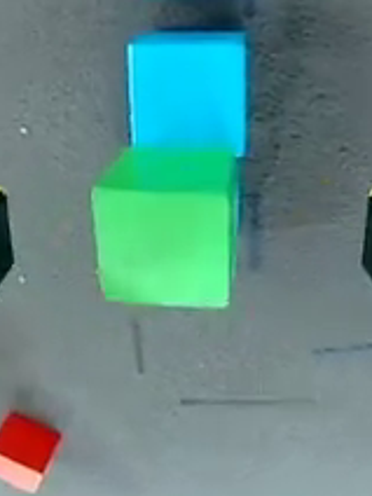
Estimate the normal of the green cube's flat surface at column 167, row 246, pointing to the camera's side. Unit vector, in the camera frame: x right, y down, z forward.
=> x=-0.15, y=0.52, z=-0.84
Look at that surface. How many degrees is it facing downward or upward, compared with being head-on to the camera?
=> down by 32°
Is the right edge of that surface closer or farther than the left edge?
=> closer
